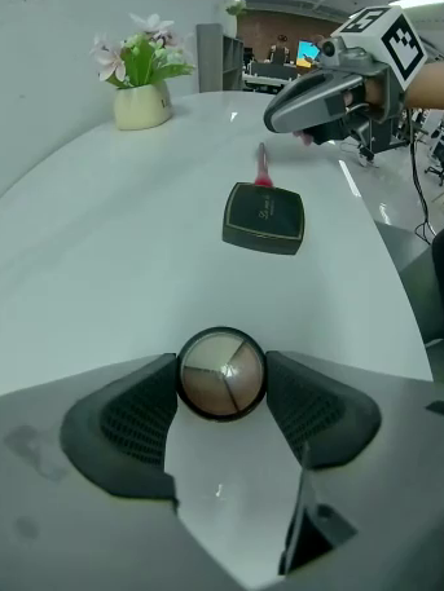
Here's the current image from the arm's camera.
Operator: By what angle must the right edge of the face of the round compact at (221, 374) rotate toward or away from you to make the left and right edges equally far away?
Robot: turn it 1 deg away from me
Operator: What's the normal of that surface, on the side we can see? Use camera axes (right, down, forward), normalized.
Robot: x=-0.02, y=-0.42, z=-0.91
